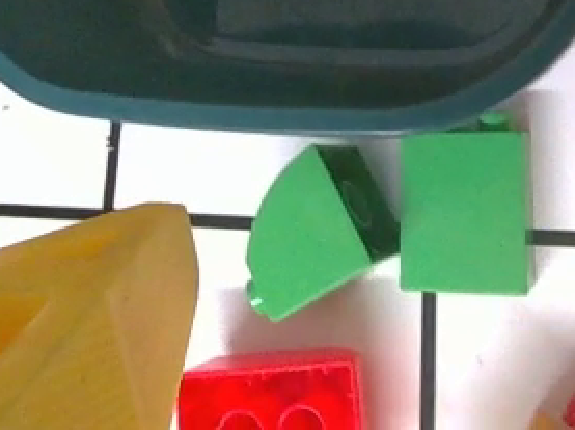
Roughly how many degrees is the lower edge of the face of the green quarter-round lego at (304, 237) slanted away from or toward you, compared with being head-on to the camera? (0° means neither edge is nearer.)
5° away
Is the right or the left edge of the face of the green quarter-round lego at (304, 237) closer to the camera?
right
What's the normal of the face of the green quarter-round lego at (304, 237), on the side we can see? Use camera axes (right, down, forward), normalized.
(-0.40, 0.06, -0.91)
